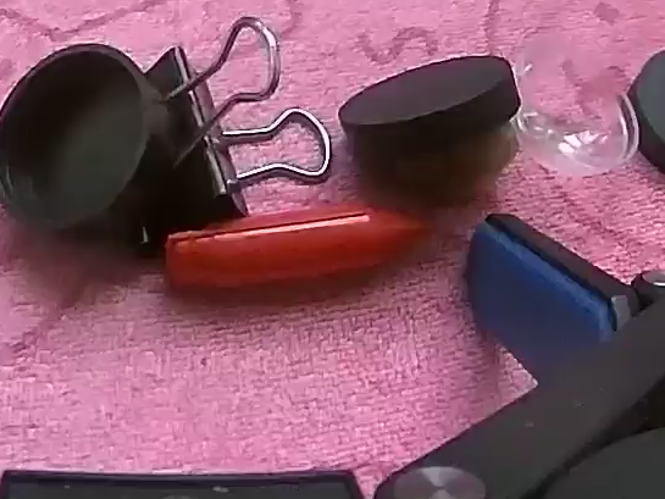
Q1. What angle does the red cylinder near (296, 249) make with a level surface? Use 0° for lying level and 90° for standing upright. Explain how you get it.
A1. Ends: right (429, 228); left (163, 266)
Axis, left to right (right, down, forward): (0.95, -0.14, 0.28)
Up: (0.14, -0.47, -0.87)
Result: 3 deg.

